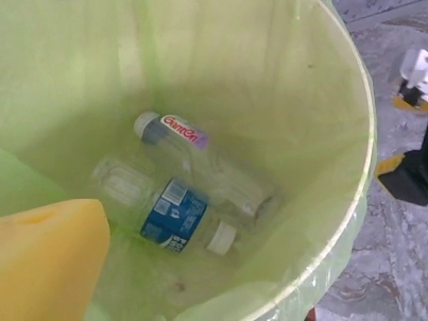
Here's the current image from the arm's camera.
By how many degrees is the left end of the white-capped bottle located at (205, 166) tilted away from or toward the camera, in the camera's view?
8 degrees away
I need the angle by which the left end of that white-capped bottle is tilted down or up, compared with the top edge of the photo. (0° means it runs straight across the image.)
38 degrees up
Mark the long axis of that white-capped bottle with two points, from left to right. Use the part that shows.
(140, 115) and (269, 215)
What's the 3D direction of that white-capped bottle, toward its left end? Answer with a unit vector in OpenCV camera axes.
[-0.78, -0.61, 0.13]
